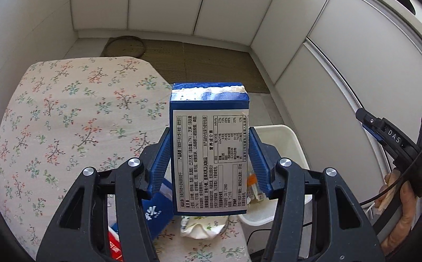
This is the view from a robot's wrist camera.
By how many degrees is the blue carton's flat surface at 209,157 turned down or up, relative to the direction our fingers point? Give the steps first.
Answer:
Normal (right, down, forward): [0.06, 0.04, -1.00]
Fingers: [-0.01, -0.49, 0.87]
Result: 27° up
